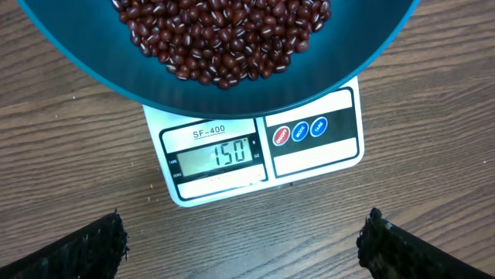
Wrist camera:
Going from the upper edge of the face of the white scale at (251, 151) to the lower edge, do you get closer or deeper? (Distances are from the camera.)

Deeper

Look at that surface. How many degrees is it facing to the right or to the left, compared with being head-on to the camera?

7° right

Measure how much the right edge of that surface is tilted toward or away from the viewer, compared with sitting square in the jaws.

6° away

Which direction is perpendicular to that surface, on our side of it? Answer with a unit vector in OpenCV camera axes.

x=0.10, y=0.22, z=-0.97

